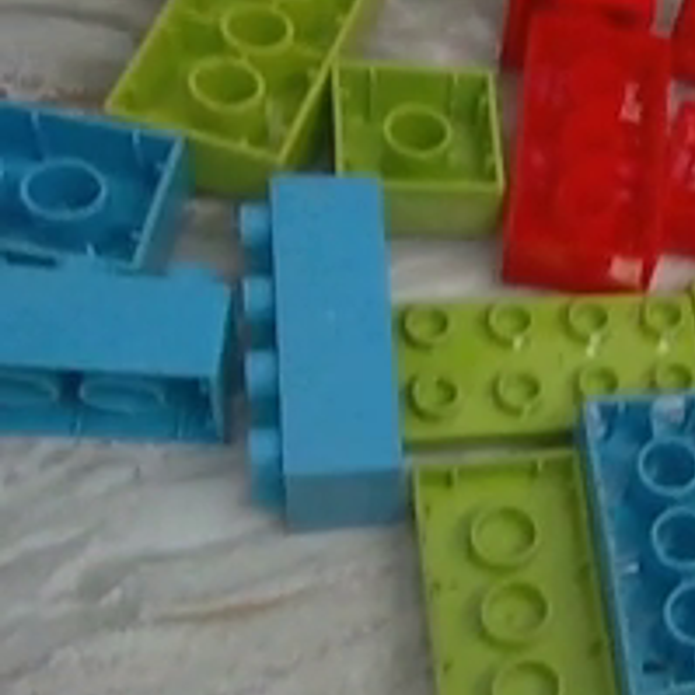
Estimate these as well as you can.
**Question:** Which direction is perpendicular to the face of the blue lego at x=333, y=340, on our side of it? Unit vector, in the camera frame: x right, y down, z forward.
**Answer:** (0.00, -0.45, -0.89)

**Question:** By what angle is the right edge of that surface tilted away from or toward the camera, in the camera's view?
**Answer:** 0°

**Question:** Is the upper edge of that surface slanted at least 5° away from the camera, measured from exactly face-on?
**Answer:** yes

